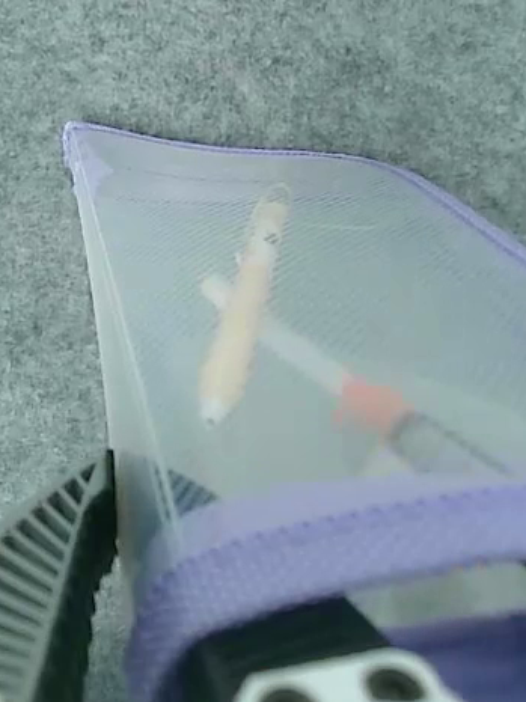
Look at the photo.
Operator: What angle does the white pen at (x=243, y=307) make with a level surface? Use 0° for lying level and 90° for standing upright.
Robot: 4 deg
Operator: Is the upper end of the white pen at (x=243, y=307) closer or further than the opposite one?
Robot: further
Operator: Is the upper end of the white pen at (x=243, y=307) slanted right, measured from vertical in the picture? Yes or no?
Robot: yes
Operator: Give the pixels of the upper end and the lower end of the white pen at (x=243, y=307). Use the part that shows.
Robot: (x=279, y=184) and (x=209, y=425)
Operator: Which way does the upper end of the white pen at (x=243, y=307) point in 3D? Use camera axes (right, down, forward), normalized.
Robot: x=0.27, y=-0.95, z=0.15
